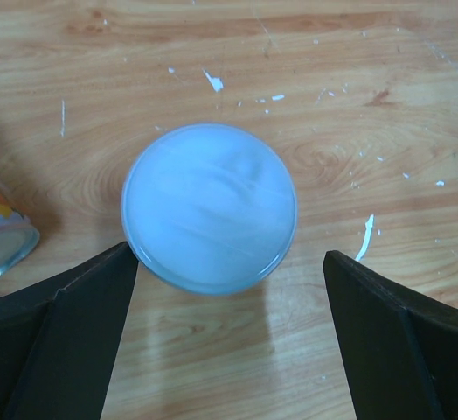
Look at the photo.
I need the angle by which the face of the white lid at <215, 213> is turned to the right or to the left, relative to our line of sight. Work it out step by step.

Normal (right, down, forward): [0.15, -0.16, -0.98]
Result: 6 deg right

